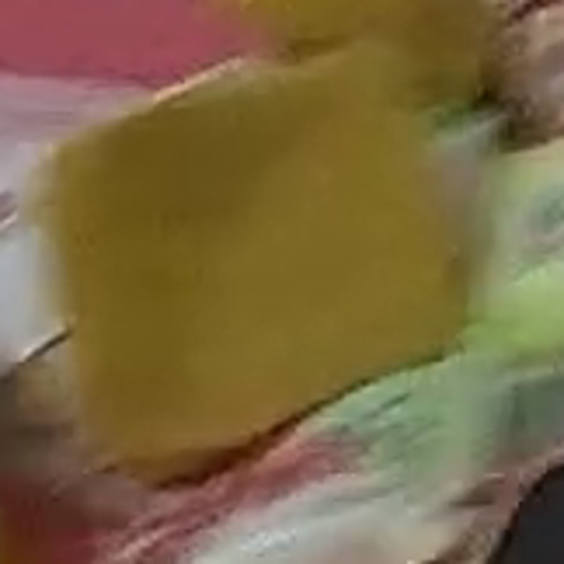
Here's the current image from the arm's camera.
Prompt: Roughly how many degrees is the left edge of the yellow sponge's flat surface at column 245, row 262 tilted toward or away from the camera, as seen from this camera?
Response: 3° away

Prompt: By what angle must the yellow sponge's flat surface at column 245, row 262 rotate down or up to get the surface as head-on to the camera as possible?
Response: turn it 1° down

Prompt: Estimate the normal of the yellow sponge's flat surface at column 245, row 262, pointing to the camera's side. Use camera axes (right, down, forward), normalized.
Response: x=-0.04, y=-0.01, z=-1.00

